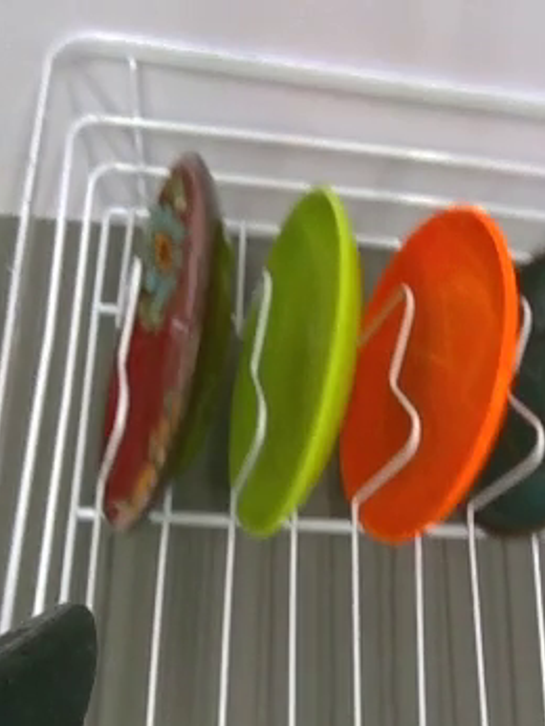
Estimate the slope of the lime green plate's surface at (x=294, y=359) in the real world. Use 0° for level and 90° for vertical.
76 degrees
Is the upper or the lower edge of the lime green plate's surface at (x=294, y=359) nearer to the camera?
lower
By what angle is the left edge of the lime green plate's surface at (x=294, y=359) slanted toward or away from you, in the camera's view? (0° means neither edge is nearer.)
71 degrees away
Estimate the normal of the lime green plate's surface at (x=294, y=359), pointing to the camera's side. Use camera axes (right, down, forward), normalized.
[-0.94, -0.18, -0.29]
